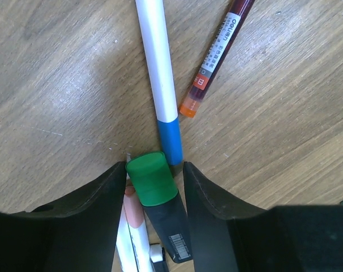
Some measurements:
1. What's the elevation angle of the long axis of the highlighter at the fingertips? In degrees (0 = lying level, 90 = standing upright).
7 deg
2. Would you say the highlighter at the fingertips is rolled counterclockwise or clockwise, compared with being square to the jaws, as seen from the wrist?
CCW
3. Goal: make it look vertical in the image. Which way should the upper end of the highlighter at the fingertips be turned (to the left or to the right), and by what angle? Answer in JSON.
{"turn": "right", "degrees": 22}
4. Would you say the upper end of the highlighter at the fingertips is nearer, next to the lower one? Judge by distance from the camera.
Yes
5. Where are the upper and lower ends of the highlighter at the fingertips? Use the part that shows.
[143, 154] and [186, 261]
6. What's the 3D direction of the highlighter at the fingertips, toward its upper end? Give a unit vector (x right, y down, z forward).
(-0.30, -0.89, -0.33)
